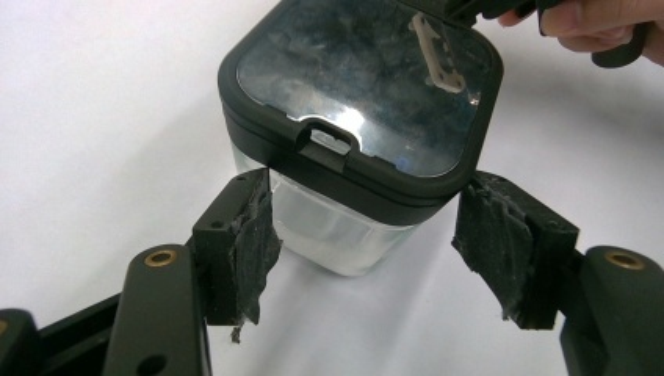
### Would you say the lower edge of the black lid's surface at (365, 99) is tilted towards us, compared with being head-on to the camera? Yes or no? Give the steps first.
Normal (right, down, forward): [0.14, -0.46, -0.88]
Result: Yes.

